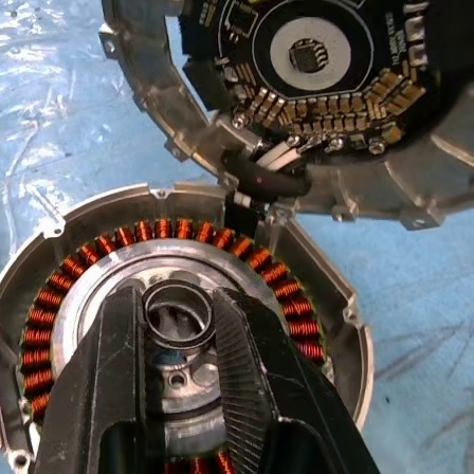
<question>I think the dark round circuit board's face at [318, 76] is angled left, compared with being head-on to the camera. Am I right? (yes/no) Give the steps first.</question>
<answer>Normal (right, down, forward): [-0.40, 0.73, -0.55]
Result: Yes</answer>
